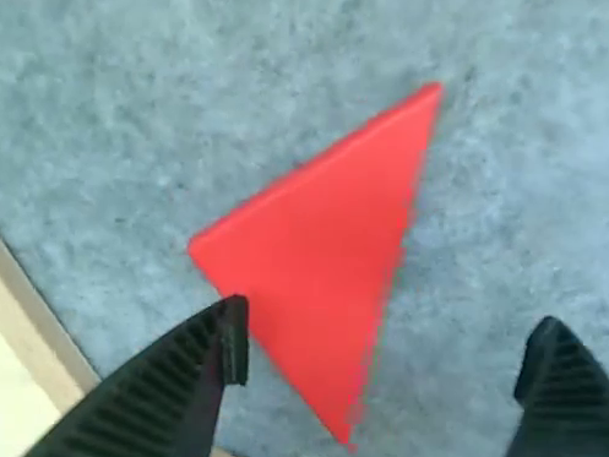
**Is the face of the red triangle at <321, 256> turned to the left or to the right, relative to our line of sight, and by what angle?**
To the right by 3 degrees

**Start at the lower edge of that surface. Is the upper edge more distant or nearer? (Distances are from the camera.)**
Nearer

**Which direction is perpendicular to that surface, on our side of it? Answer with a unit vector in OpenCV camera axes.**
x=0.02, y=0.40, z=-0.92

